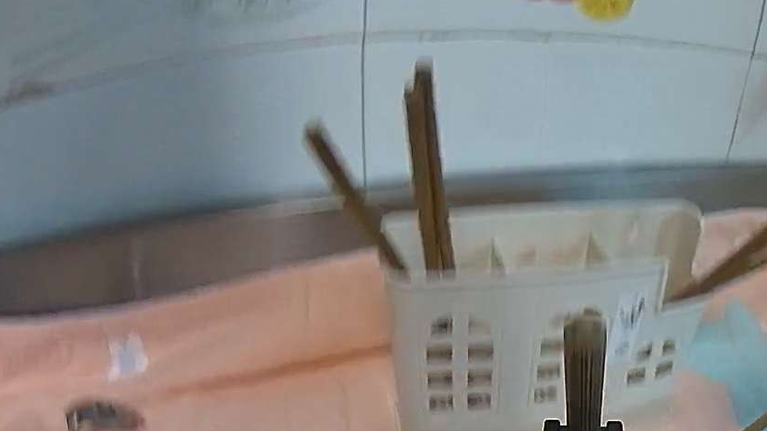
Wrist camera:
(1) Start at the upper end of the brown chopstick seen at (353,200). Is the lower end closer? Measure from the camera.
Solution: no
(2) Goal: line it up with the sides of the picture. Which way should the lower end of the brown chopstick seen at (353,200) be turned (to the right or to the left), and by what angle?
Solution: turn it to the left by 32 deg
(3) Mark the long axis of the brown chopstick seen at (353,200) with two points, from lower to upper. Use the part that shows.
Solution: (401,274) and (307,124)
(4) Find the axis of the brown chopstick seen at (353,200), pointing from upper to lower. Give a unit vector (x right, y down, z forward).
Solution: [0.39, 0.63, 0.68]
